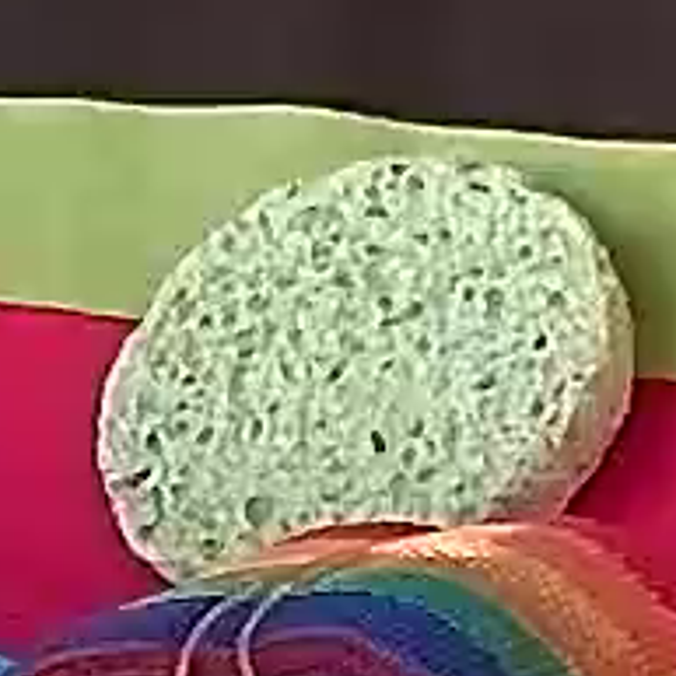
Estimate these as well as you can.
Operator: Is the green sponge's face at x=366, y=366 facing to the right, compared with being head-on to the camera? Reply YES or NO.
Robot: NO
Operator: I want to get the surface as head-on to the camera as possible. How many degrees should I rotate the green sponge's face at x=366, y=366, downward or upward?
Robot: Turn it 33 deg down
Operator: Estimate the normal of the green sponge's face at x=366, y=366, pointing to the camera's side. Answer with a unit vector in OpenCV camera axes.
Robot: [-0.42, -0.50, -0.75]
